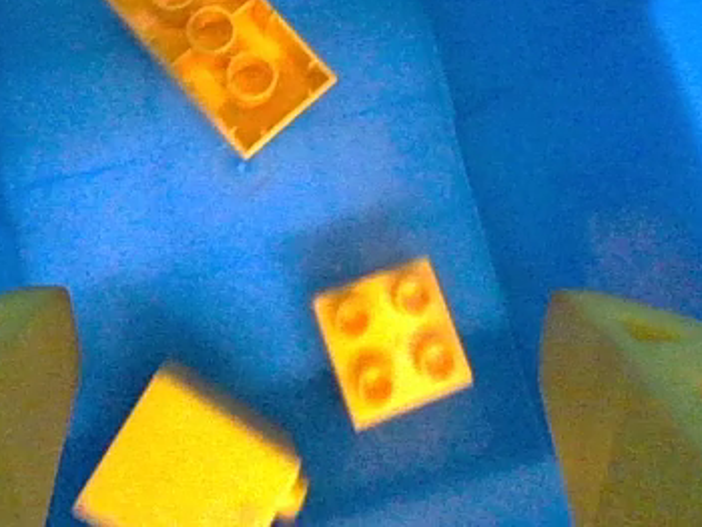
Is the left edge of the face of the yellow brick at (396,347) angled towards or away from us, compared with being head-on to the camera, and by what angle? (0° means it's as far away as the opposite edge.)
8 degrees towards us
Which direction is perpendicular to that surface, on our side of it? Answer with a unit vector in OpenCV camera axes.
(0.09, 0.03, -1.00)
